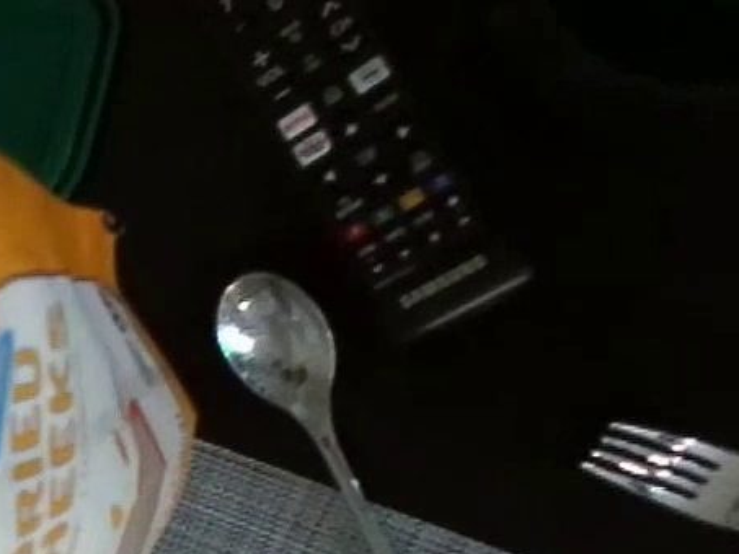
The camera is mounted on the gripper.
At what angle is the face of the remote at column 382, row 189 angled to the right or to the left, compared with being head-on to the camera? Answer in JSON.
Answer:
{"direction": "left", "degrees": 1}
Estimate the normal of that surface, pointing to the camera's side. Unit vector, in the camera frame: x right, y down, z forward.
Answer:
x=-0.02, y=0.02, z=-1.00
